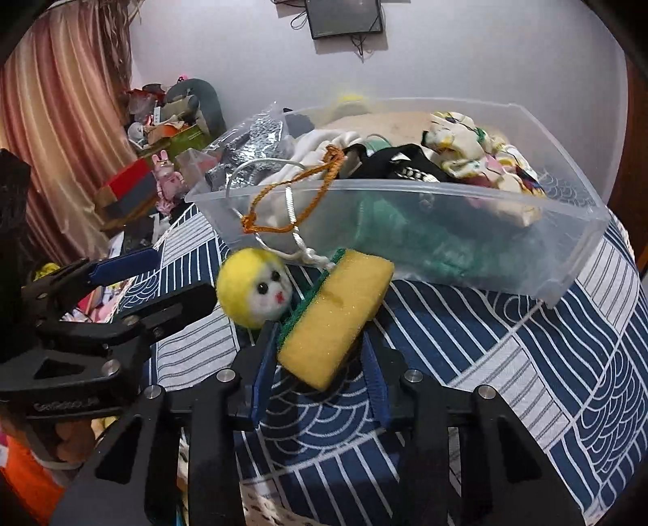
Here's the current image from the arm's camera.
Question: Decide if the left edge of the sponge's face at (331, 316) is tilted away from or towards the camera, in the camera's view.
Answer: away from the camera

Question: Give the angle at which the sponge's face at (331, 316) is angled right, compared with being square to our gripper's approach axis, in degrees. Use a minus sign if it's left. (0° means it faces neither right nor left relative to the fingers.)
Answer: -19

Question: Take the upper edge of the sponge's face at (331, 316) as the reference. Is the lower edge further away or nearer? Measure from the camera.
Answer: nearer

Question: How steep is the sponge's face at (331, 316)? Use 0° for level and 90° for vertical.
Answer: 18 degrees

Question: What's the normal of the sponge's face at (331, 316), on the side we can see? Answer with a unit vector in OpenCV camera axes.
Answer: [-0.23, -0.40, -0.89]

